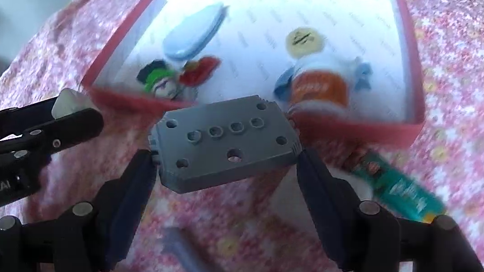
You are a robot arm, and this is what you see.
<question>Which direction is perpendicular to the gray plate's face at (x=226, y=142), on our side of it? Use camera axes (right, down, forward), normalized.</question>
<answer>x=0.06, y=-0.59, z=-0.81</answer>
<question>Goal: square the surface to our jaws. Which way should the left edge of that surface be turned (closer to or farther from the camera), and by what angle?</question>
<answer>Turn it farther from the camera by 1 degree.</answer>
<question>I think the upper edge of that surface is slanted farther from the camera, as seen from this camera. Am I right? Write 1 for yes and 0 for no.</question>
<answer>1</answer>
